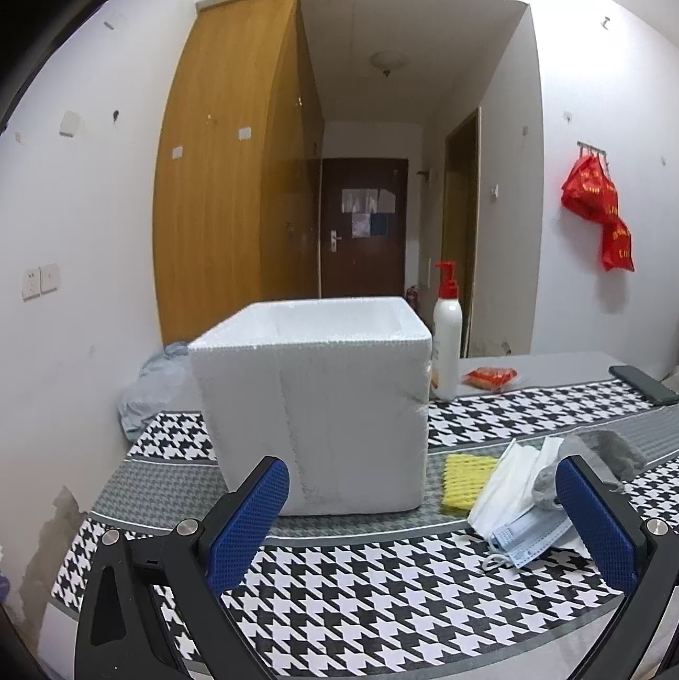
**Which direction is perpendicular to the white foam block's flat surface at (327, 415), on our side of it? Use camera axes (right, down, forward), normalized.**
x=-0.04, y=0.28, z=-0.96

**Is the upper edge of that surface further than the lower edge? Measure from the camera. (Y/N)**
N

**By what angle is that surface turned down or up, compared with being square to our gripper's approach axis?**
down by 6°

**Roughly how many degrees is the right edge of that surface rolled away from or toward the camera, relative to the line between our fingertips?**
away from the camera by 11°

